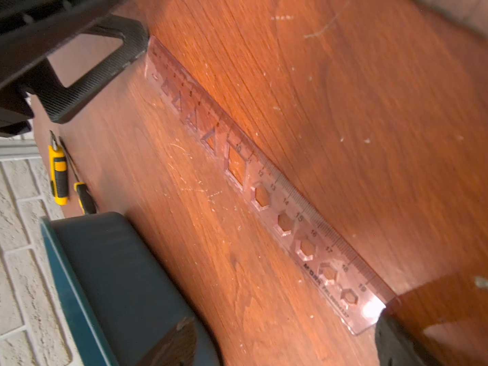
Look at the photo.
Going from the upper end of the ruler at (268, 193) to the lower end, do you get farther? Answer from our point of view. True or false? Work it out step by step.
Ends: lower (378, 319); upper (140, 46)
Axis, upper to lower (right, down, forward): x=0.57, y=0.65, z=-0.50
Result: False

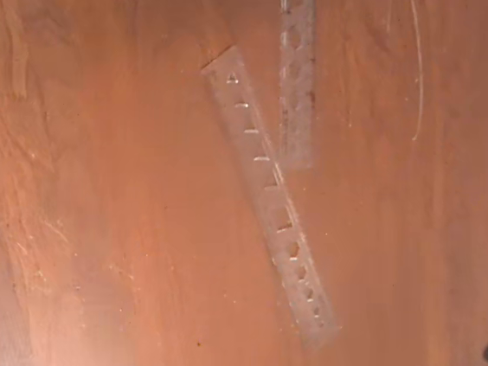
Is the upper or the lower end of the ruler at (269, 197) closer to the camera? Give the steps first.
Ends: lower (323, 343); upper (217, 53)
Axis, upper to lower (right, down, forward): x=0.34, y=0.85, z=0.40
Result: The upper end

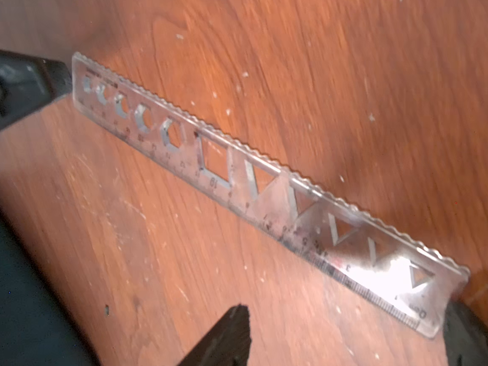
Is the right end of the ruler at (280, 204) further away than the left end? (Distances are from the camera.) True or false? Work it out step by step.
Ends: right (455, 313); left (63, 67)
Axis, left to right (right, down, forward): x=0.71, y=0.45, z=-0.54
Result: False

